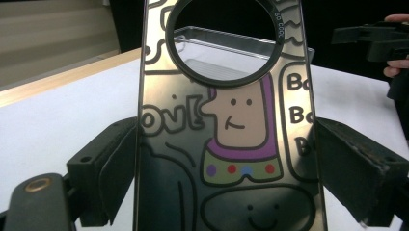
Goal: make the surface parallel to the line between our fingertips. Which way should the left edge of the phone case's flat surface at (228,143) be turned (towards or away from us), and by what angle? 0°
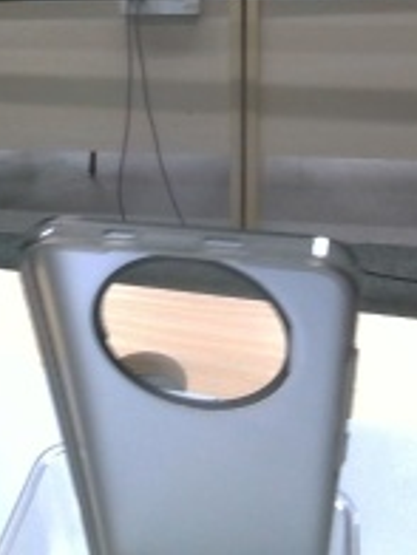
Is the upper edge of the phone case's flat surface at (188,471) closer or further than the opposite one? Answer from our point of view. Closer
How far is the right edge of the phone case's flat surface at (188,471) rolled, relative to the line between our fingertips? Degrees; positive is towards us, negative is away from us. 13
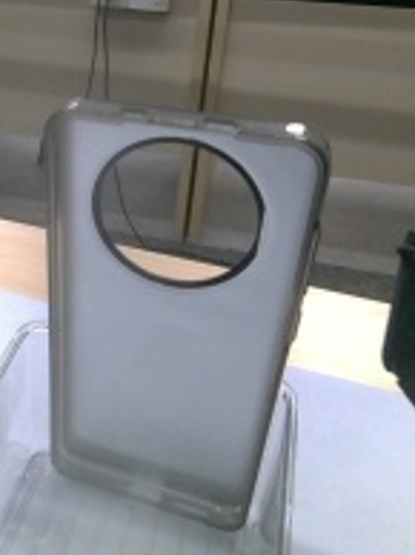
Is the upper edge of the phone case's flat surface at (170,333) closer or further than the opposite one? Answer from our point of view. Closer
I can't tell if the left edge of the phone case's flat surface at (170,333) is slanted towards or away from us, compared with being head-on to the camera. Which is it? Away
